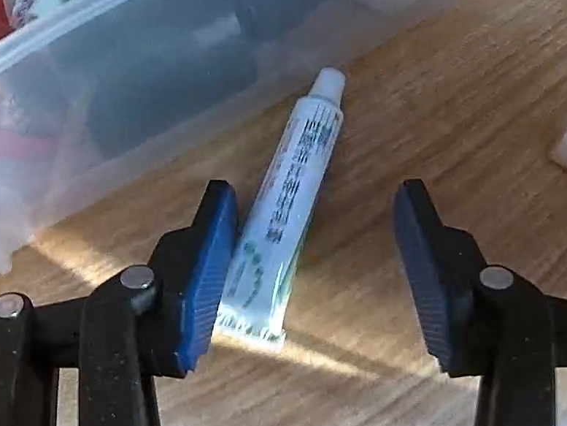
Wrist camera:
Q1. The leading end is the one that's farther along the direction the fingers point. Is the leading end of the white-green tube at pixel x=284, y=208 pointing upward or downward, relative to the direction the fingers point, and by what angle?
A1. 43 degrees up

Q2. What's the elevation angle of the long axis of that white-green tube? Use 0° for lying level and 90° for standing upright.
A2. 2 degrees

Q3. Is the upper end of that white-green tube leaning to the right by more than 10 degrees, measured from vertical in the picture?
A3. yes

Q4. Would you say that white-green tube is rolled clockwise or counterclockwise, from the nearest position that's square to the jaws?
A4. CW

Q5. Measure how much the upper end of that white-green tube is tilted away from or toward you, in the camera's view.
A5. 15 degrees away

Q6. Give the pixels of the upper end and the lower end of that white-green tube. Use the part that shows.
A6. x=332, y=68 and x=236, y=346

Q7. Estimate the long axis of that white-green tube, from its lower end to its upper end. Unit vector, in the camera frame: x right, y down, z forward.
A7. x=0.32, y=-0.92, z=0.22

